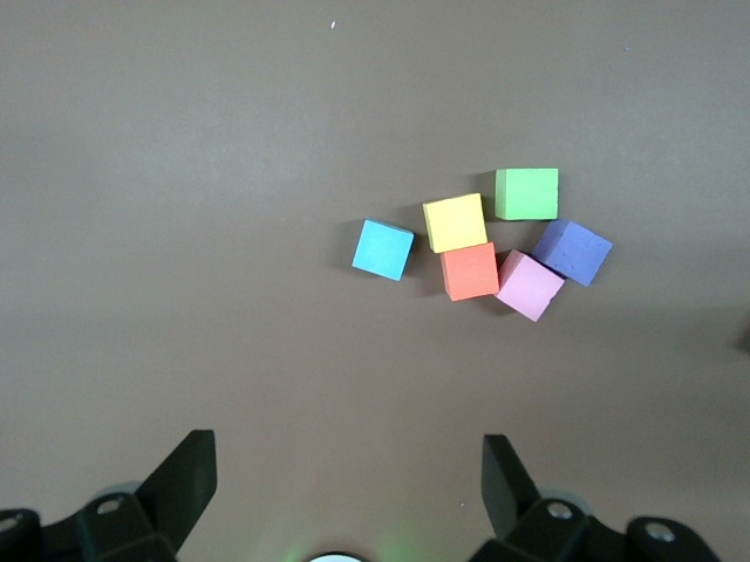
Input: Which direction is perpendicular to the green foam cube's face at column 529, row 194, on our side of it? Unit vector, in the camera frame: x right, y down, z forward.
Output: (-0.03, 0.18, -0.98)
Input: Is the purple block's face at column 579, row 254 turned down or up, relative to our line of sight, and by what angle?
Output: 8 deg down
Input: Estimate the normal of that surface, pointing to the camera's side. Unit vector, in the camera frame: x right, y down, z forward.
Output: (-0.04, 0.18, -0.98)
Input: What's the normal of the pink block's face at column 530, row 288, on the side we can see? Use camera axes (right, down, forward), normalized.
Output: (-0.04, 0.18, -0.98)
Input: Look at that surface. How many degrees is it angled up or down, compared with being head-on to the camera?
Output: 12 deg down
